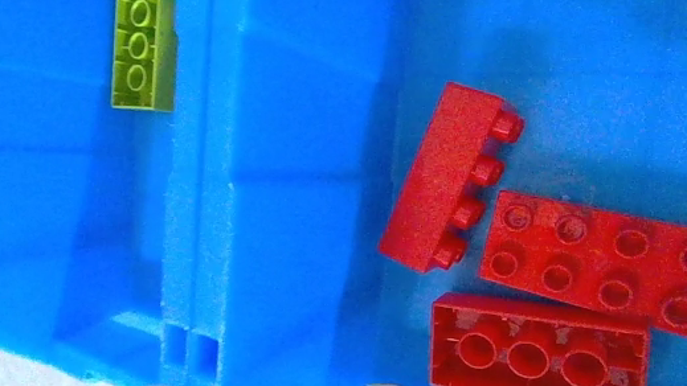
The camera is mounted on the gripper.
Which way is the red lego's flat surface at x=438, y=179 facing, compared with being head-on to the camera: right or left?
Left
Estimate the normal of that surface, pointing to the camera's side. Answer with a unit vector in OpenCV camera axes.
[-0.41, 0.00, -0.91]
